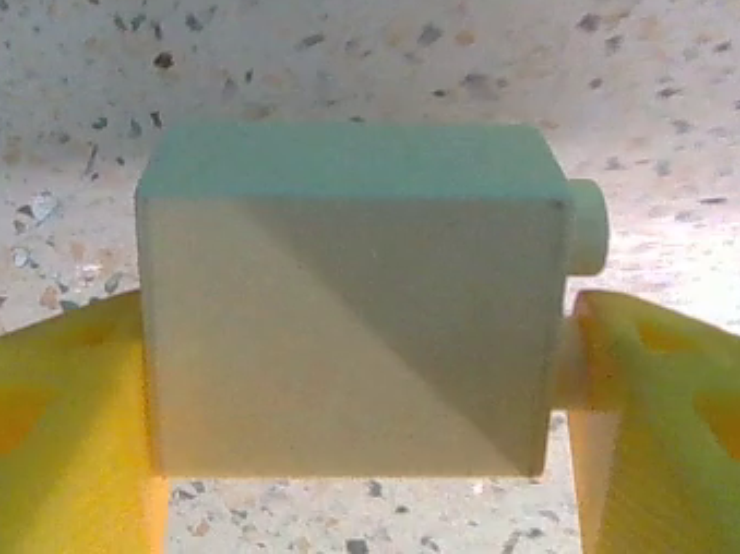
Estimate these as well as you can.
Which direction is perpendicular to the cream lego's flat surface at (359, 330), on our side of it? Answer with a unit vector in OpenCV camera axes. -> x=0.07, y=0.49, z=-0.87
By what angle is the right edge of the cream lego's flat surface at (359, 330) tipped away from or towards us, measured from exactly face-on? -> Away from us by 4 degrees
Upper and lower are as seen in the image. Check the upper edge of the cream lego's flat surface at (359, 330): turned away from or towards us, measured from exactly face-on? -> Towards us
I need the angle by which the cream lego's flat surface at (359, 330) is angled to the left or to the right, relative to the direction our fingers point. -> To the right by 4 degrees
